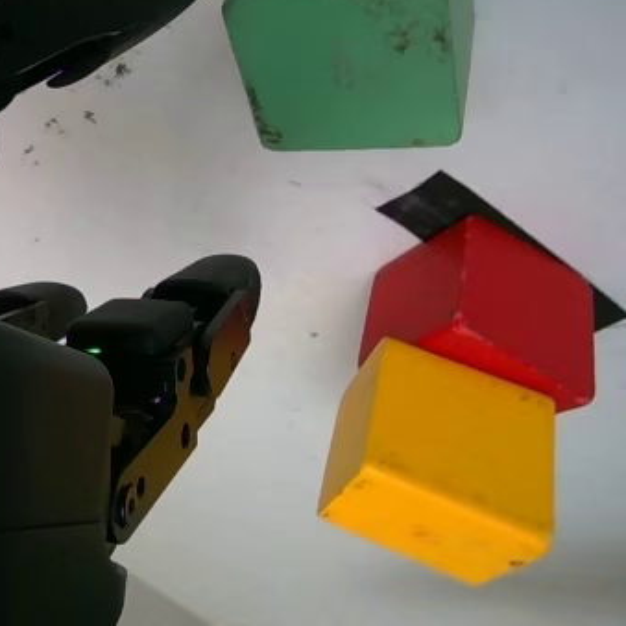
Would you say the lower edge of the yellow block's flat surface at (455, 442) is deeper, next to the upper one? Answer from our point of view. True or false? False
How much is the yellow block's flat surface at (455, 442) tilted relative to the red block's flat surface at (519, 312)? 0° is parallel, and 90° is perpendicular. 17°
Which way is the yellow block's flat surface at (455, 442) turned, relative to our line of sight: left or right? Right
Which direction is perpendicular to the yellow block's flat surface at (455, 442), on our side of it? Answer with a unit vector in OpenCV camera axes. [0.28, -0.52, -0.81]
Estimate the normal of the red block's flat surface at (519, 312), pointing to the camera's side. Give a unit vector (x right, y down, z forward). [0.54, -0.41, -0.74]
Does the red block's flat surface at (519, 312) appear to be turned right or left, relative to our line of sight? Right
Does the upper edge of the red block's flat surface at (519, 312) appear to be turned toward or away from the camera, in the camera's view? Away from the camera
